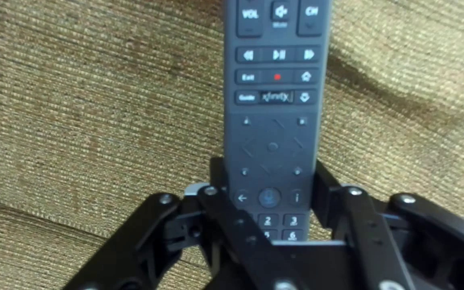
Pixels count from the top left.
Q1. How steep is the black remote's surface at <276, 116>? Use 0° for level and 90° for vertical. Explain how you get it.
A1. Normal (right, down, forward): [0.06, 0.31, -0.95]
Up: [0.05, 0.33, -0.94]
Result: 1 degree.

